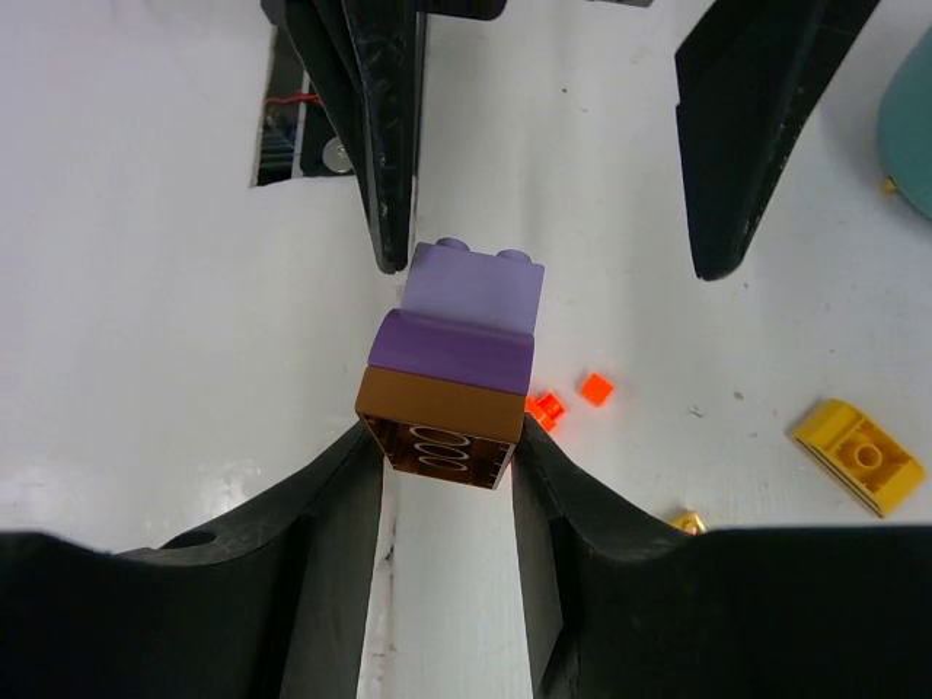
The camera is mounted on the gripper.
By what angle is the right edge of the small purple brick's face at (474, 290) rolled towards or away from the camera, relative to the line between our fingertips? away by 3°
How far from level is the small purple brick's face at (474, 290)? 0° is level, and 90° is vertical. 16°
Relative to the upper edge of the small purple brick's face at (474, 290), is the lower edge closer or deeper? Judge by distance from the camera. closer
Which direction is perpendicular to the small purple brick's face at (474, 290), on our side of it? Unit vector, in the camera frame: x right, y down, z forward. (0.04, -0.42, -0.91)
